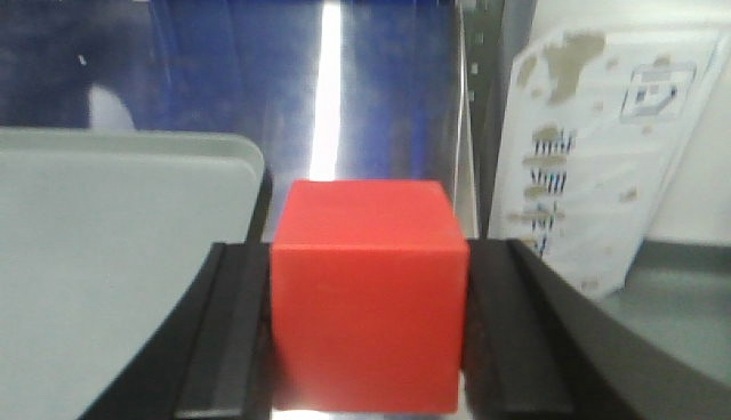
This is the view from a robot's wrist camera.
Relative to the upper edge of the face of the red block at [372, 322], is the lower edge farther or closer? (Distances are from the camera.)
Farther

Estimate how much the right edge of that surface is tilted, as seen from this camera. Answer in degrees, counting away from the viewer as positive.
5

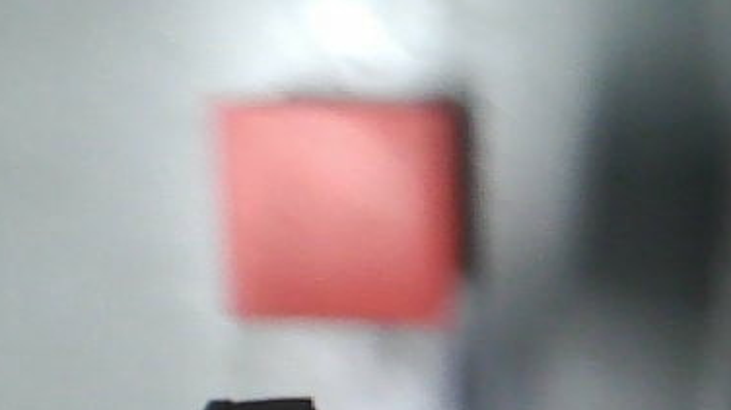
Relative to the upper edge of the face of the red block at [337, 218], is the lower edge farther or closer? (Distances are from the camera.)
Farther

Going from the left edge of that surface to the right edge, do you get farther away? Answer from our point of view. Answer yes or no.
No

